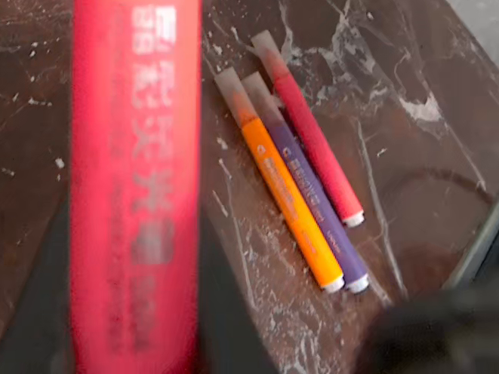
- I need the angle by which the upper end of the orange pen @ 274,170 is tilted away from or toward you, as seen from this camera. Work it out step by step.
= Ends: upper 222,71; lower 336,291
Axis, lower to upper (right, down, forward): x=-0.47, y=-0.88, z=-0.02
Result: Toward me by 1°
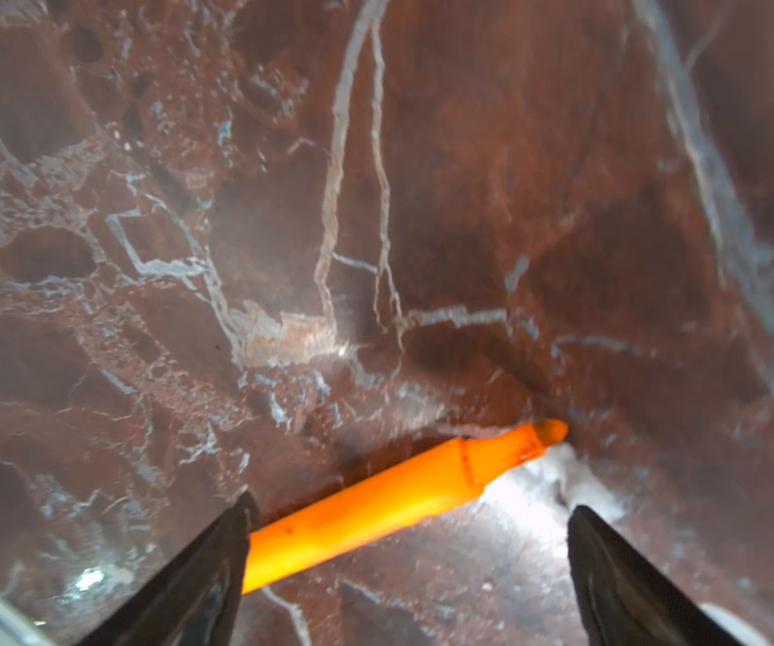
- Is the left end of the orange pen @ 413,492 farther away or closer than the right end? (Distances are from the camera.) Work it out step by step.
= Ends: left 239,568; right 565,425
Axis, right to left (right, down, forward): x=-0.82, y=0.47, z=0.33
Result: Farther away
